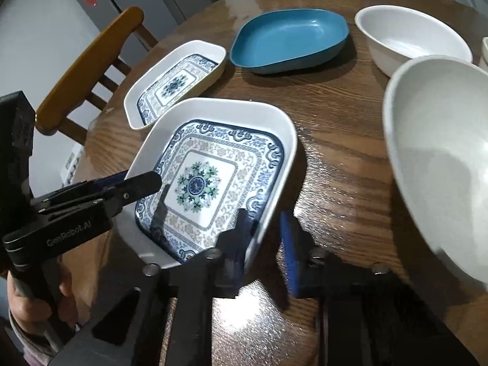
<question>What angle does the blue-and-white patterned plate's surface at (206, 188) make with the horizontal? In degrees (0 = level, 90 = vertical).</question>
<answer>3 degrees</answer>
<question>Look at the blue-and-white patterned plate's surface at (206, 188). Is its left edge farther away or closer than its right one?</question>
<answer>farther away</answer>
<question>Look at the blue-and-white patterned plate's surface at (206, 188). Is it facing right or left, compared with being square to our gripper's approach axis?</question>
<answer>left</answer>
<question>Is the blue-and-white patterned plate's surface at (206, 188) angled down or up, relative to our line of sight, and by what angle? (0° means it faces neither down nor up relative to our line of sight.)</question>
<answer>up by 21 degrees</answer>
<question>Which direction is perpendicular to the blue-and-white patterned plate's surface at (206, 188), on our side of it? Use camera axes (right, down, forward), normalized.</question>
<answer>x=-0.33, y=-0.34, z=-0.88</answer>
